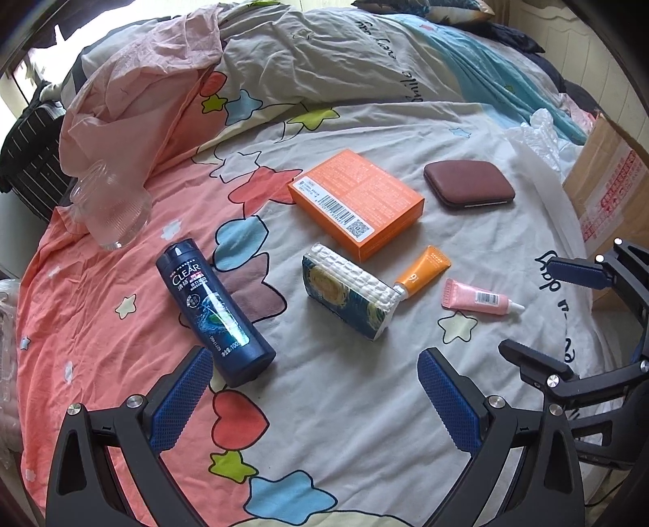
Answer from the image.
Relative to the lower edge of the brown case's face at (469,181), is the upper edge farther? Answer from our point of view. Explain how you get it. Normal (right, down, forward): (-0.08, -0.46, -0.88)
Result: Yes.
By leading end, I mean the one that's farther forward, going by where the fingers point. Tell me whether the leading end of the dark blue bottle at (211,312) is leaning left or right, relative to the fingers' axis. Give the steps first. Ends: upper (172,244); lower (256,377)
Axis, lower to upper (right, down, forward): (-0.67, -0.64, 0.38)
Fingers: (-0.05, -0.21, 0.98)
Result: Left.
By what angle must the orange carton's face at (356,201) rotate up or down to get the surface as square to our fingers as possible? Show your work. Normal (right, down, forward): (-0.16, -0.48, -0.86)
Fingers: (-0.05, -0.21, 0.98)
Result: Turn it 41° down.
